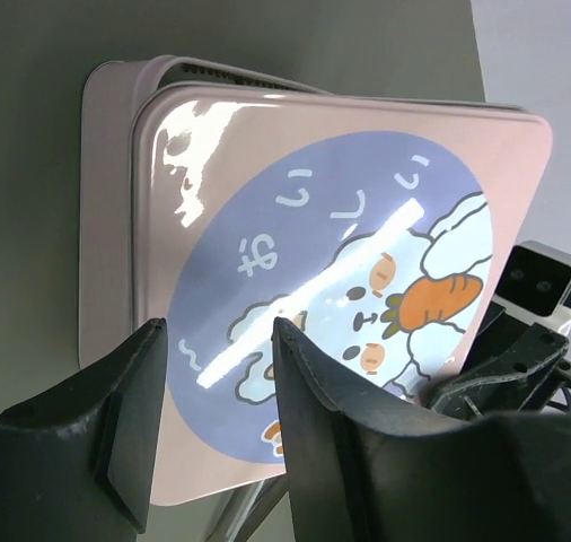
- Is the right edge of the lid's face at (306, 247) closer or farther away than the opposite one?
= Farther away.
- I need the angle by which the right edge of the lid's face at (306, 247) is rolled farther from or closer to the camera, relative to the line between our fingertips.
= Farther from the camera by 24 deg.
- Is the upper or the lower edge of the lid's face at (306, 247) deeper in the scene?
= The lower edge.
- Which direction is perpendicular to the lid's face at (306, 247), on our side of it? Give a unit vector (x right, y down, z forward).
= x=0.51, y=0.40, z=-0.76
